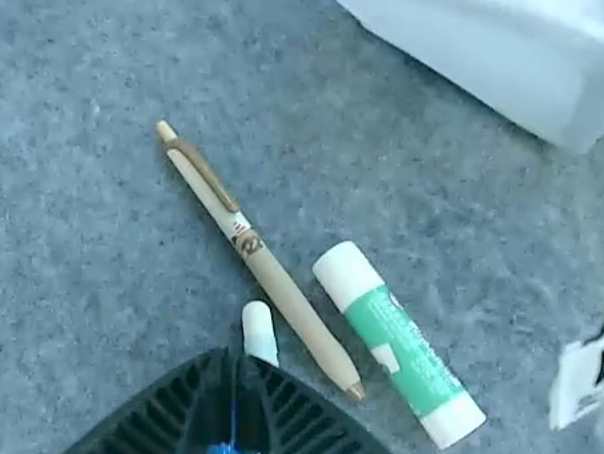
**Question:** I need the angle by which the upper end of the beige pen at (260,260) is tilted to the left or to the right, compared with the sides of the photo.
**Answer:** 37 degrees to the left

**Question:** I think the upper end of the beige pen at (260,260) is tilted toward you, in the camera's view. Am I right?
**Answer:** nope

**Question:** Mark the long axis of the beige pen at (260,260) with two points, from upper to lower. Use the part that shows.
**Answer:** (157,122) and (362,398)

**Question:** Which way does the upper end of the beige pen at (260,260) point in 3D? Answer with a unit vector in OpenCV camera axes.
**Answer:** [-0.59, -0.76, 0.27]

